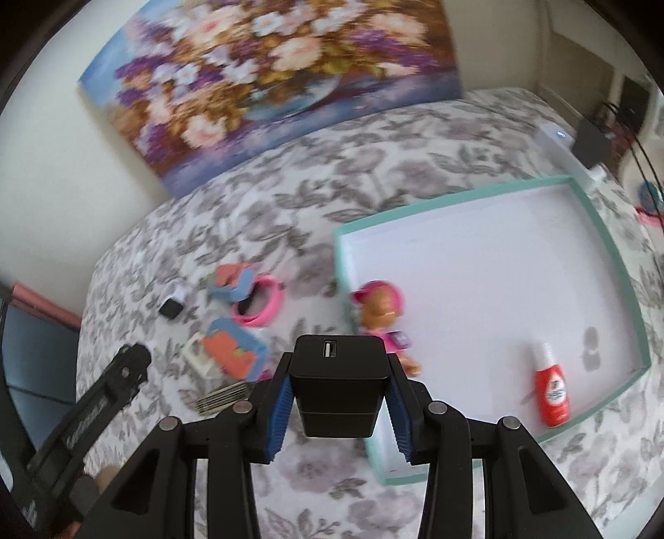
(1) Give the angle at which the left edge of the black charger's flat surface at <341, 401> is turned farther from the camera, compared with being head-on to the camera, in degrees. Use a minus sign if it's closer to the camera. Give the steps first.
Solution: Normal (right, down, forward): x=-0.06, y=0.48, z=-0.88
Result: 4
